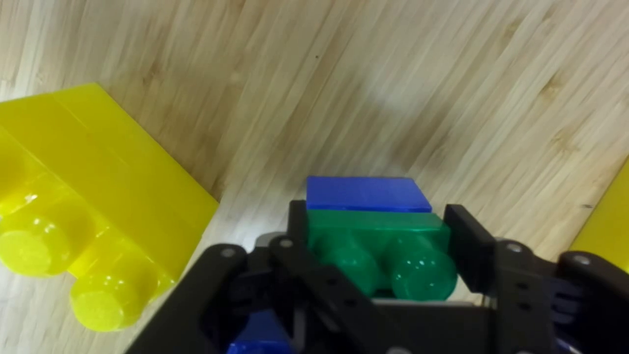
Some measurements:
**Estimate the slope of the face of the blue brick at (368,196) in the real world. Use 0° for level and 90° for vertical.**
86°

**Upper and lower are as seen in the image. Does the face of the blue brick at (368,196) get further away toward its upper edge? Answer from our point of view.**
yes

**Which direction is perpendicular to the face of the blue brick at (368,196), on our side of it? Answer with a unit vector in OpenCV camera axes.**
[0.06, -0.95, -0.31]

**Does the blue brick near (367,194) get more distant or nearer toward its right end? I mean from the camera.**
more distant

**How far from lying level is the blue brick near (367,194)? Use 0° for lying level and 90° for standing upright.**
4°

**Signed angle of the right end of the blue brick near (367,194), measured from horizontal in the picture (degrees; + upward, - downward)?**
-1

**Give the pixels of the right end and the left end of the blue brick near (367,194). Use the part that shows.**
(432,195) and (306,193)

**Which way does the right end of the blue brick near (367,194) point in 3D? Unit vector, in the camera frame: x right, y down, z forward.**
[0.99, 0.02, 0.12]

